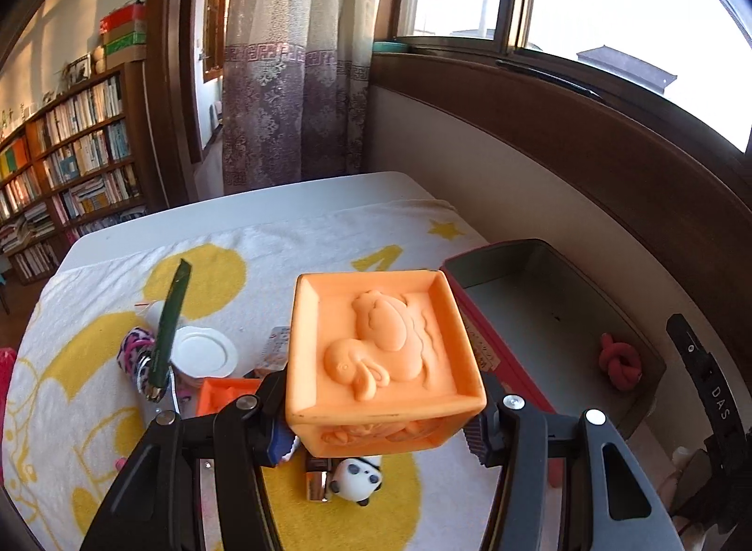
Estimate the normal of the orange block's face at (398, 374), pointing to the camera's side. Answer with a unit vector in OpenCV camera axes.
(0.07, -0.69, -0.72)
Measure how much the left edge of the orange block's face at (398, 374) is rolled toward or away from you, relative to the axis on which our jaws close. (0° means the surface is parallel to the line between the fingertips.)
Toward by 4 degrees
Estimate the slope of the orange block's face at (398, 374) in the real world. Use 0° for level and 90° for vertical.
4 degrees
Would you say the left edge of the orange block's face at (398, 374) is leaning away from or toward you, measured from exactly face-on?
Toward
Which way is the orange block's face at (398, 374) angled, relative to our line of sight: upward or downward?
Up
